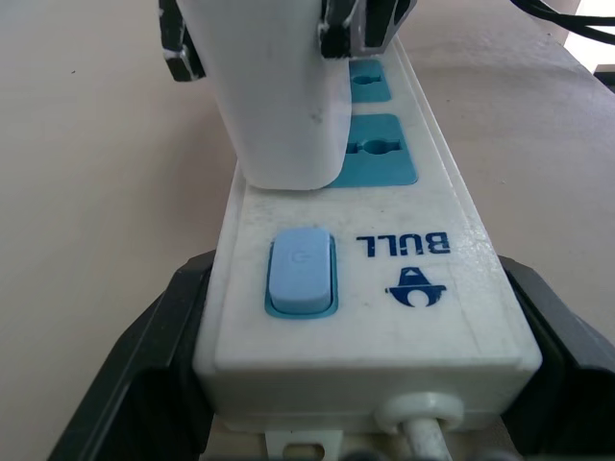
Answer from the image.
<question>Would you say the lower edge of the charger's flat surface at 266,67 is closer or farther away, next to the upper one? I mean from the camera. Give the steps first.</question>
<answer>Normal (right, down, forward): [-0.05, 0.79, -0.61]
Result: farther away</answer>
